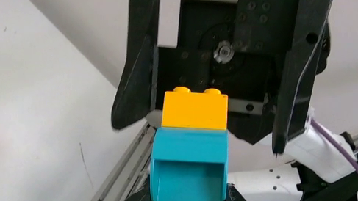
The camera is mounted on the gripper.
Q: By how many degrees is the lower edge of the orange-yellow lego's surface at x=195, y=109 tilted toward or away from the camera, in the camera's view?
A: 45 deg toward.
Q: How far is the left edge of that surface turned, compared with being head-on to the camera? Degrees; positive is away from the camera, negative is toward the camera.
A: 3
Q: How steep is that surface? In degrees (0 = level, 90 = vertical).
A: 49 deg.
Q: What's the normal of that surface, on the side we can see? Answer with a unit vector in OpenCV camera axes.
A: x=-0.07, y=-0.73, z=-0.68
